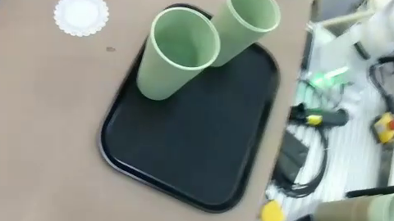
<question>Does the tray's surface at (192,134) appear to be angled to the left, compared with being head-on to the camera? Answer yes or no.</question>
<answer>no</answer>
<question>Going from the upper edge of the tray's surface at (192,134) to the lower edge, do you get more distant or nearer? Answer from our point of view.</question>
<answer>nearer</answer>
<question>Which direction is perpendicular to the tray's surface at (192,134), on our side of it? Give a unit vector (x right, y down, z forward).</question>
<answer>x=0.38, y=-0.25, z=-0.89</answer>
